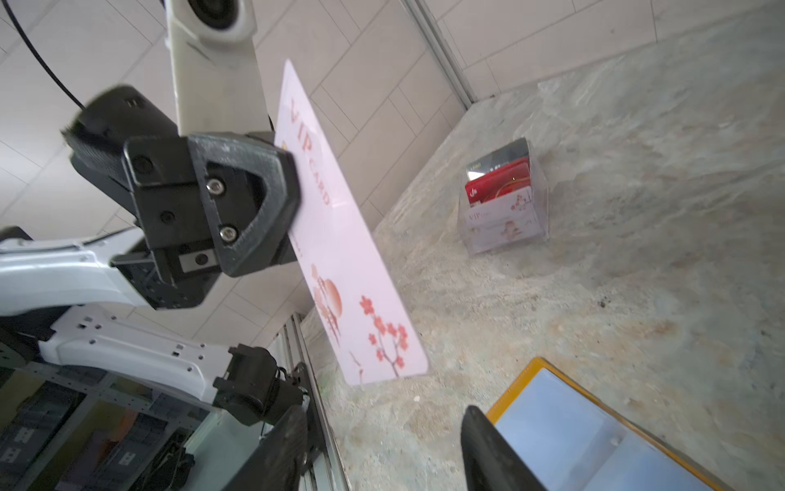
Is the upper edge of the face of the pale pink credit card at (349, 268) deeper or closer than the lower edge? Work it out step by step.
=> Normal (right, down, forward): [-0.76, 0.19, -0.62]
Result: closer
